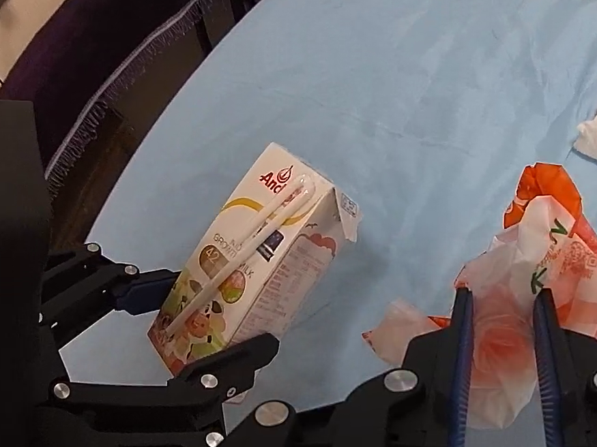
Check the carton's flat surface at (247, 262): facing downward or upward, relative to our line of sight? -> upward
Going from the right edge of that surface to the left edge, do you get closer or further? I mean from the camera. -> further
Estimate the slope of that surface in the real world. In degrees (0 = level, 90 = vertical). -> 3°
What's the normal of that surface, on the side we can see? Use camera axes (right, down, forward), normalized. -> [-0.51, -0.35, -0.79]
